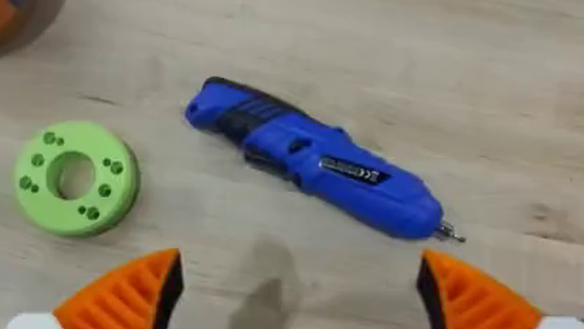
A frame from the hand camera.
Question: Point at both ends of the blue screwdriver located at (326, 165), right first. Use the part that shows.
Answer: (457, 241) and (195, 89)

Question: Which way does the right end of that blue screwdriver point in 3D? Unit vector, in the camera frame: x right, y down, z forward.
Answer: x=0.87, y=0.50, z=-0.05

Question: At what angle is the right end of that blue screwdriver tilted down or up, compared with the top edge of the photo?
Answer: Down by 30°.

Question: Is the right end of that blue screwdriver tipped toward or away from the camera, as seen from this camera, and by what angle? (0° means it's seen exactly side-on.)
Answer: 0°.

